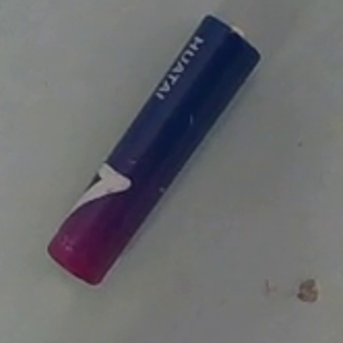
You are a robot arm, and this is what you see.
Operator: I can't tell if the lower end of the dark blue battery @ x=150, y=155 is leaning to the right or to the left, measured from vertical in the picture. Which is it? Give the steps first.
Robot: Ends: lower x=71, y=272; upper x=235, y=29
Result: To the left
